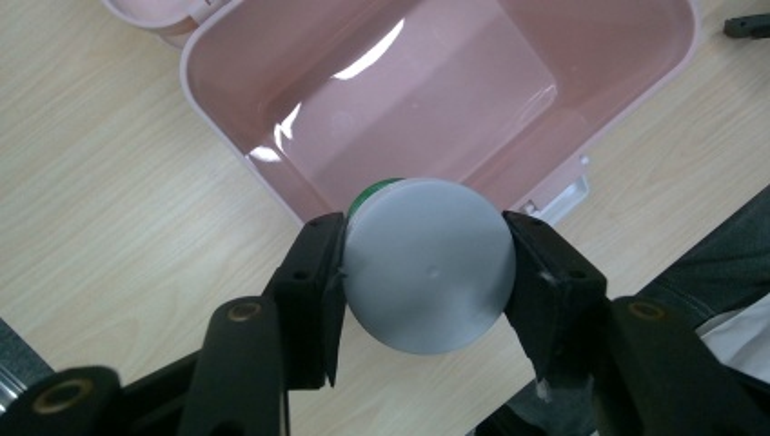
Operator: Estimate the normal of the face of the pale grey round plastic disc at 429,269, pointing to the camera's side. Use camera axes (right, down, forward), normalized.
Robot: (0.05, 0.11, -0.99)
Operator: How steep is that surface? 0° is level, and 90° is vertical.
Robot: 2°
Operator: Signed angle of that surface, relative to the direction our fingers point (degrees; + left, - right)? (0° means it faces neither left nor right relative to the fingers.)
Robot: -3
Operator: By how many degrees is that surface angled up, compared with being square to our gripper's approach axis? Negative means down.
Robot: 11
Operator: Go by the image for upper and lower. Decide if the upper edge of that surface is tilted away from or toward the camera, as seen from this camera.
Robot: Toward the camera
